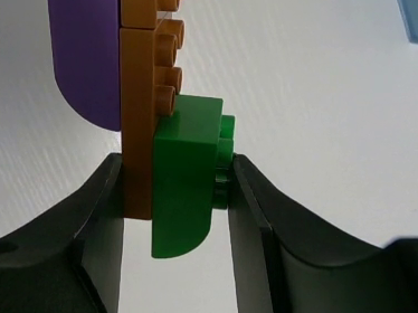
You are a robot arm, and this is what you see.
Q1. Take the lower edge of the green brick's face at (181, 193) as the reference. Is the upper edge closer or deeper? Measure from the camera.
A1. closer

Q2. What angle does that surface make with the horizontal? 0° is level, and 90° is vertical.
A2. 27°

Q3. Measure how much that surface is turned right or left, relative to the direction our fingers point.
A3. 6° left

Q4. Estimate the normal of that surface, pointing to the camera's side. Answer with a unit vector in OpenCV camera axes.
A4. [-0.04, 0.57, -0.82]

